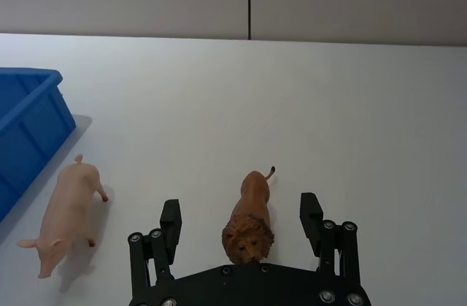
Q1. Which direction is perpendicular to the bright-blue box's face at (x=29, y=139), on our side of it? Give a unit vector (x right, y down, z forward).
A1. x=0.99, y=0.11, z=-0.06

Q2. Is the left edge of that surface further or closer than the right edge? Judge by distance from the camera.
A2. closer

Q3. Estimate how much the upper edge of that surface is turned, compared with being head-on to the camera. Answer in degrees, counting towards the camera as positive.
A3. 10

